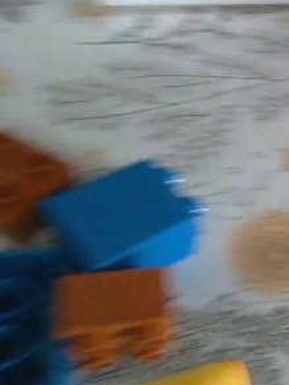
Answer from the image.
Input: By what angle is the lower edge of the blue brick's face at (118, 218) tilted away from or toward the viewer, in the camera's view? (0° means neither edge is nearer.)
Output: toward by 31°
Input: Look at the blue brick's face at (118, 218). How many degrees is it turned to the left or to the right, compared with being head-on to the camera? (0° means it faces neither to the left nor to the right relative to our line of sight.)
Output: left by 6°
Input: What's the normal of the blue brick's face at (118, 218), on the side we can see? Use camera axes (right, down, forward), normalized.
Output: x=-0.05, y=-0.55, z=-0.84
